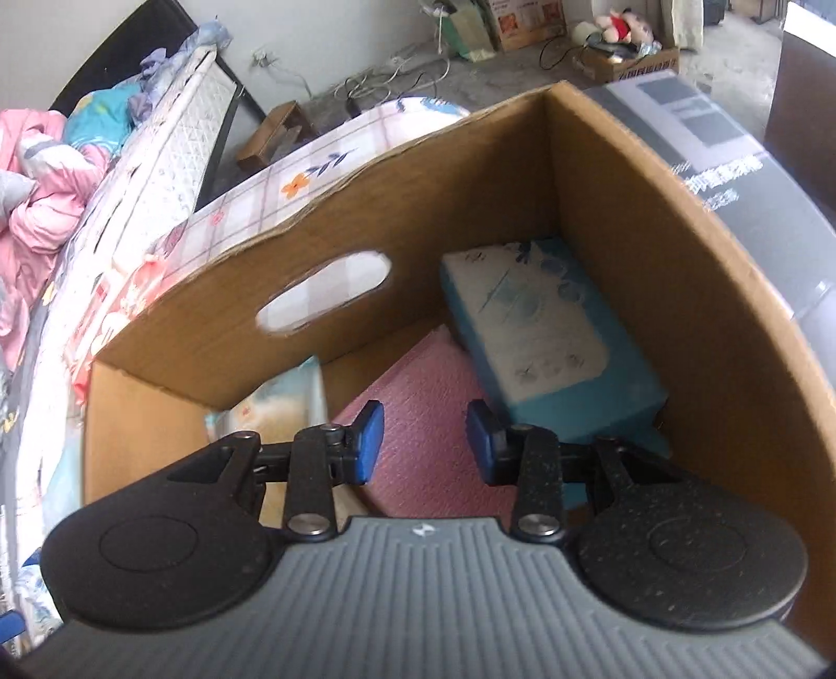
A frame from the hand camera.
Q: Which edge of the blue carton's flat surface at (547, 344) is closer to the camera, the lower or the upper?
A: Lower.
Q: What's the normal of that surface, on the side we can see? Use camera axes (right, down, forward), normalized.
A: [-0.09, -0.53, -0.84]
